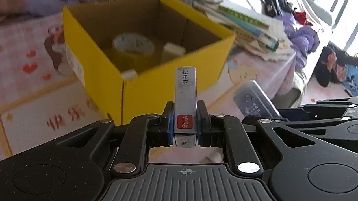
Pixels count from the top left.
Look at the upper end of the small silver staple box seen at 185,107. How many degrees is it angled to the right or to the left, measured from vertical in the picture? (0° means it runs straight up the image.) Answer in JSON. {"direction": "none", "degrees": 0}
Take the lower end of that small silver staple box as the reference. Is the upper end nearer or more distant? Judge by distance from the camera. More distant.
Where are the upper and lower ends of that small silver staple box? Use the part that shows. 185,66 and 185,147
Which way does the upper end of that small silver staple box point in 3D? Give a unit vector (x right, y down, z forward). x=0.02, y=-0.80, z=0.60
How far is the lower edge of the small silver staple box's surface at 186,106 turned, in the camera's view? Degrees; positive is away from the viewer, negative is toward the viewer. -36
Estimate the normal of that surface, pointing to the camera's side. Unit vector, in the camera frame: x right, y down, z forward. x=-0.01, y=-0.61, z=-0.80
